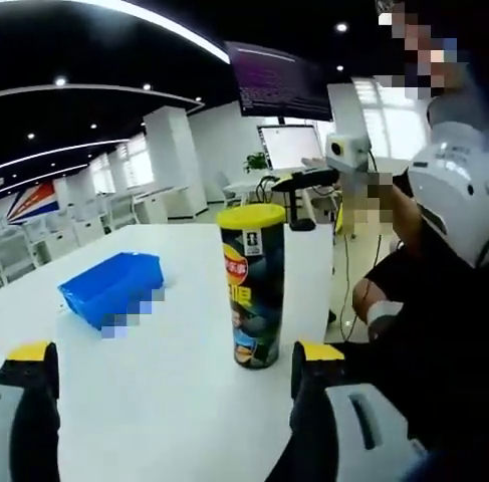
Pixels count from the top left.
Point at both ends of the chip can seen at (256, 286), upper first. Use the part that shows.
(249, 203) and (254, 369)
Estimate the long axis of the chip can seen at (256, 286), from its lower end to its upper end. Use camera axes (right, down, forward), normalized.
[-0.09, -0.93, -0.35]
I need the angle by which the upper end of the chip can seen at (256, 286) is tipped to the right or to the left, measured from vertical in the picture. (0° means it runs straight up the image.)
Left by 2 degrees.
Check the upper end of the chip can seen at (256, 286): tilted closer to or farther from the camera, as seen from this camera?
Closer.
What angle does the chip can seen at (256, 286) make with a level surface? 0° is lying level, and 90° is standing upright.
89 degrees.
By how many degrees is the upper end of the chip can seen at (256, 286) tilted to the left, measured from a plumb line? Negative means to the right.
-1
